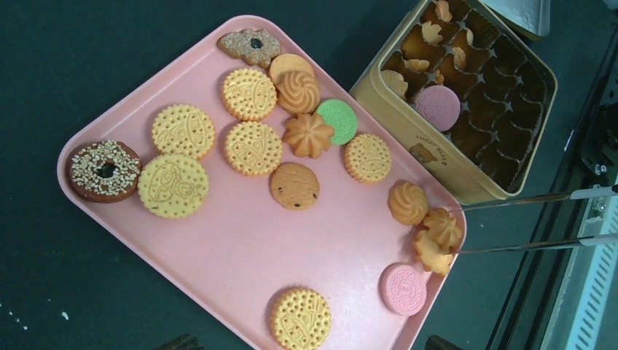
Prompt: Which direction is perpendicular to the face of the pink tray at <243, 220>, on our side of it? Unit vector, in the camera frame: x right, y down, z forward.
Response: x=0.34, y=-0.22, z=-0.91

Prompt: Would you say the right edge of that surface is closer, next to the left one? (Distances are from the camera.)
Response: Nope

